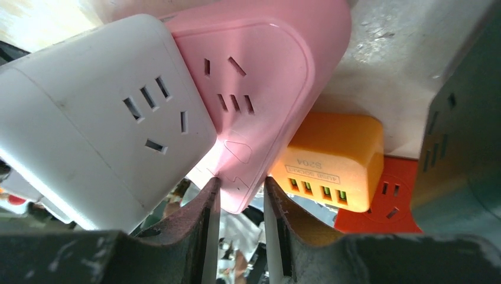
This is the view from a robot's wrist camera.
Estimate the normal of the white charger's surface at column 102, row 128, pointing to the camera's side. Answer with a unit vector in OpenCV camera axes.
[0.77, 0.14, -0.62]
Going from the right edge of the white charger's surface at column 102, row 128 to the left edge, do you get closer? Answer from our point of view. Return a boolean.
True
